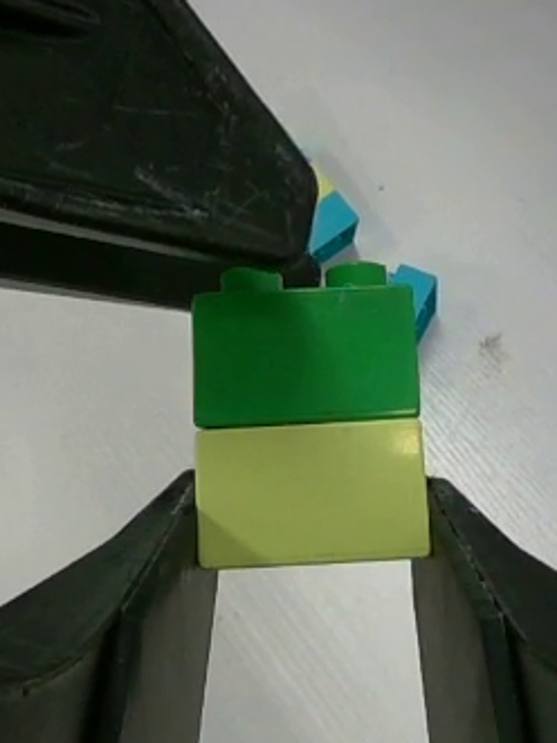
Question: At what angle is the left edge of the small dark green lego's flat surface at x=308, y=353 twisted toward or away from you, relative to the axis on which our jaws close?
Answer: away by 1 degree

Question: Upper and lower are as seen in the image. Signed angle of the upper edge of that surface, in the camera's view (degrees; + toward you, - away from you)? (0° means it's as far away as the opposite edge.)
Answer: -8

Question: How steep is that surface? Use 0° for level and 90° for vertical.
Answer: 19 degrees

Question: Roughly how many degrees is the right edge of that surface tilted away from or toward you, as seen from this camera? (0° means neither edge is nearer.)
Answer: toward by 2 degrees

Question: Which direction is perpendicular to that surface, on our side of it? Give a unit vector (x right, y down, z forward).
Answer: [-0.07, -0.12, -0.99]

